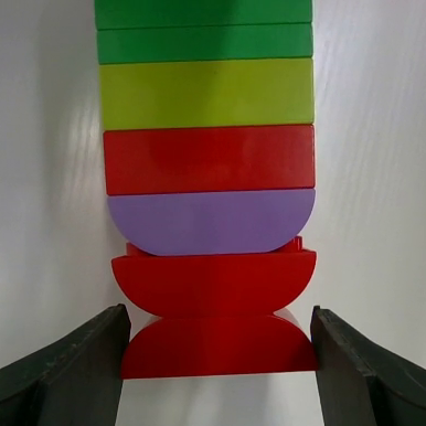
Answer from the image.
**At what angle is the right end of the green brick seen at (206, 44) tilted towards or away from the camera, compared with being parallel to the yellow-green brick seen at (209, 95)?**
0 degrees

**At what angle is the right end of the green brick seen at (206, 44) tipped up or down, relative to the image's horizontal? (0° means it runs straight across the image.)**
2 degrees up

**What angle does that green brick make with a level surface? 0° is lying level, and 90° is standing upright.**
18 degrees

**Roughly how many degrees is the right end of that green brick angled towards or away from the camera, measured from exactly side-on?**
3 degrees towards

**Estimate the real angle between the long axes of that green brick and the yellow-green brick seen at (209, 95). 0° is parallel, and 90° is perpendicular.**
1 degree

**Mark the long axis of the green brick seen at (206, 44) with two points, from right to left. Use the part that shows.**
(312, 41) and (97, 47)

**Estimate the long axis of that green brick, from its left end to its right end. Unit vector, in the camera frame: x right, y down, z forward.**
(1.00, -0.04, -0.05)

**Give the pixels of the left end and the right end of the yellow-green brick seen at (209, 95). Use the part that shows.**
(100, 98) and (314, 93)

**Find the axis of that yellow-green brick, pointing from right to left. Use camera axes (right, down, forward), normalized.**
(-1.00, 0.03, 0.04)

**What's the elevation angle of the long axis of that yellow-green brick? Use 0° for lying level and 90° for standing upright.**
18 degrees

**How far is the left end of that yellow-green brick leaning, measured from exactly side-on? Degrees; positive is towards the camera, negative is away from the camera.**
-2

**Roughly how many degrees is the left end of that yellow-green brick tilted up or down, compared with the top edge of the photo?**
1 degree down

